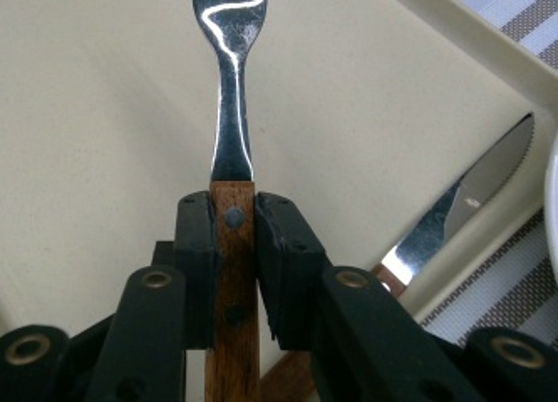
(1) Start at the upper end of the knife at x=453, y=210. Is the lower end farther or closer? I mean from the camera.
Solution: Closer.
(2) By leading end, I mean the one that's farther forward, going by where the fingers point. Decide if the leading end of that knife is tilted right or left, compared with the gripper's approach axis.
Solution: Right.
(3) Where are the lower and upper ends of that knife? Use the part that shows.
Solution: x=381, y=284 and x=543, y=119
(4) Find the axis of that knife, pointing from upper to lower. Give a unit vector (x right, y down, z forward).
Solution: [-0.70, 0.64, -0.32]
